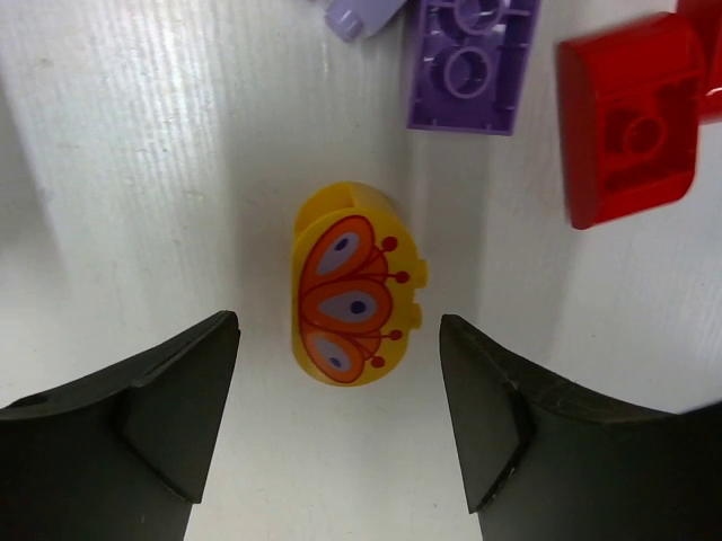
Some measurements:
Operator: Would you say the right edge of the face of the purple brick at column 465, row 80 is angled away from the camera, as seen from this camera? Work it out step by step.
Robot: Normal (right, down, forward): (0.12, 0.34, -0.93)
Result: yes
